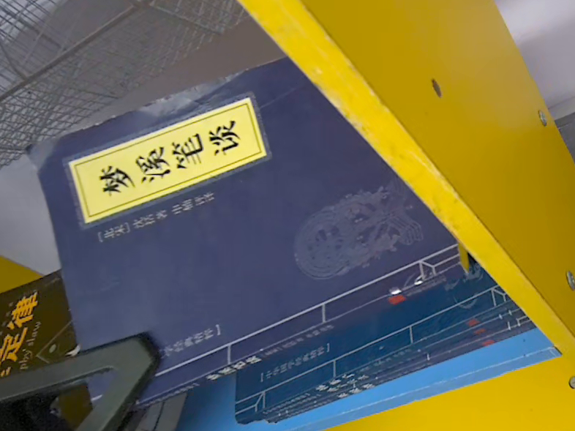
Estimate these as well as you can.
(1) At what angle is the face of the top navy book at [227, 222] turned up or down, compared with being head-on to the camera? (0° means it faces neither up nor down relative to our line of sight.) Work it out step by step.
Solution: Normal (right, down, forward): x=-0.50, y=-0.18, z=-0.85
Result: 12° up
